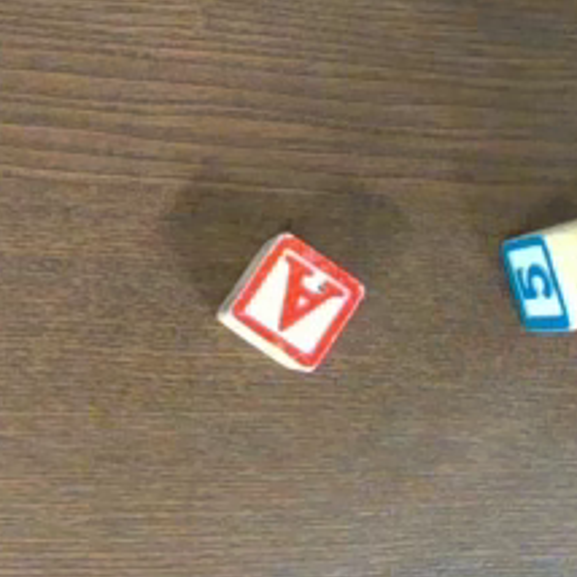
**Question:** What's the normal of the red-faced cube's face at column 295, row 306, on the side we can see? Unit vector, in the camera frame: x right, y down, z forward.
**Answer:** x=0.18, y=-0.06, z=-0.98

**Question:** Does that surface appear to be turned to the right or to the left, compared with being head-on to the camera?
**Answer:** Right.

